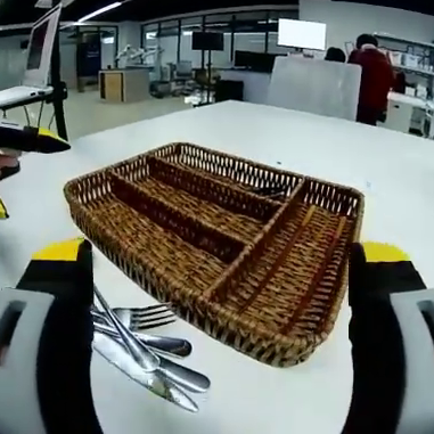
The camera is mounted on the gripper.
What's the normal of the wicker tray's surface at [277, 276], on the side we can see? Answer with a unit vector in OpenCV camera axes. (0.02, -0.79, -0.62)
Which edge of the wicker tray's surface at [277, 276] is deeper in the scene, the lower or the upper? the upper edge
